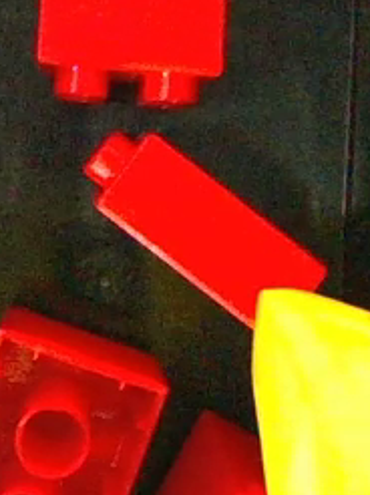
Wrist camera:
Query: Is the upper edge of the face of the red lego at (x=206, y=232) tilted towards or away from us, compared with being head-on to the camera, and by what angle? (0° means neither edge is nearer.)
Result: Towards by 6°.
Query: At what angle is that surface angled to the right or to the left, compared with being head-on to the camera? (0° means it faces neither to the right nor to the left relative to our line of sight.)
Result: Right by 7°.
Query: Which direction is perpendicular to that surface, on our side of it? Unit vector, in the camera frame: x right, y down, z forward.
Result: x=0.09, y=0.13, z=-0.99
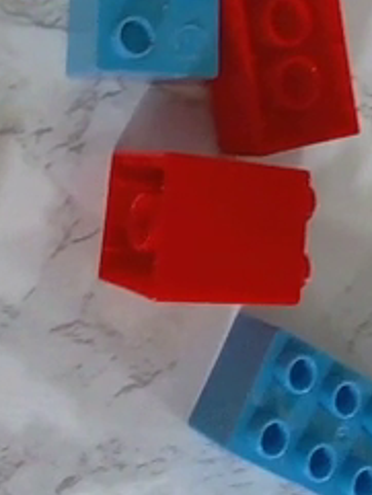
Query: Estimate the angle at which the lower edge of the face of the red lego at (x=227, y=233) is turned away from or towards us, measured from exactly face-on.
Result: Away by 7°.
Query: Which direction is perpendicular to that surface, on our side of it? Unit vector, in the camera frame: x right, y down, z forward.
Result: x=0.46, y=0.12, z=-0.88
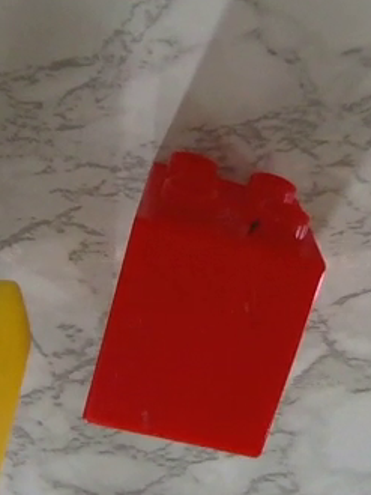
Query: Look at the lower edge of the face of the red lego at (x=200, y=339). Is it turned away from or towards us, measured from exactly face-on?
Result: Away.
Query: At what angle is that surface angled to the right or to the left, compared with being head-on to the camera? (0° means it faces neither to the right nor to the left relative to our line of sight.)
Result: Left by 2°.
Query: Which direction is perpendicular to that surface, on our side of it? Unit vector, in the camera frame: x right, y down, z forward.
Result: x=-0.06, y=0.42, z=-0.91
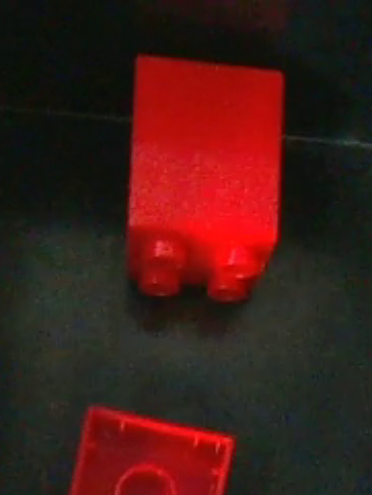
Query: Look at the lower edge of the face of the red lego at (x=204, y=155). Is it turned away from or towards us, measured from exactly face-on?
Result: Towards.
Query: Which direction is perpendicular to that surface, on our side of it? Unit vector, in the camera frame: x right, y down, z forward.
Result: x=0.07, y=-0.35, z=-0.94
